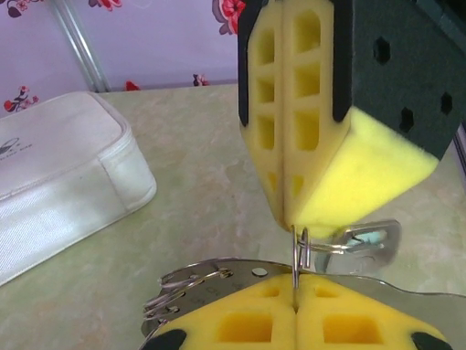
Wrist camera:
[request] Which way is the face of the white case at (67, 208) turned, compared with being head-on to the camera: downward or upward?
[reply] Down
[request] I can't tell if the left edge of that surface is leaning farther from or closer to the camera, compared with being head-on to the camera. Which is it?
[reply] Closer
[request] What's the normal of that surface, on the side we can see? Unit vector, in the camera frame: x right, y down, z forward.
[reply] x=0.53, y=0.38, z=-0.76
